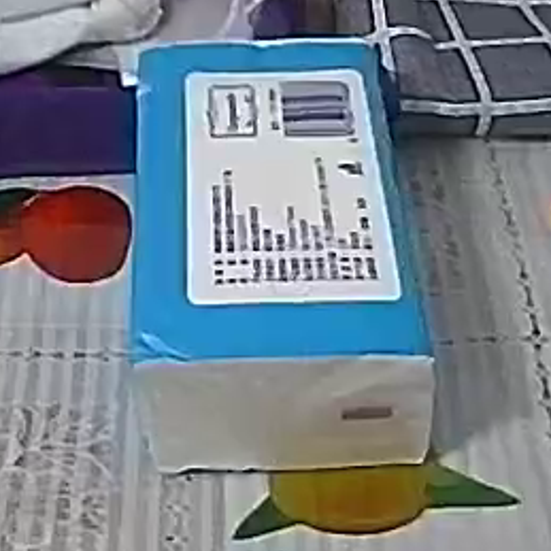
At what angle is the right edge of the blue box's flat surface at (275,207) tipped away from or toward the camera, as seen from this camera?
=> away by 1 degree
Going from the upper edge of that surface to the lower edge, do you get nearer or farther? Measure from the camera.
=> nearer
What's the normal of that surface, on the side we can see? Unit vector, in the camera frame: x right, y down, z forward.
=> x=0.02, y=-0.70, z=-0.72
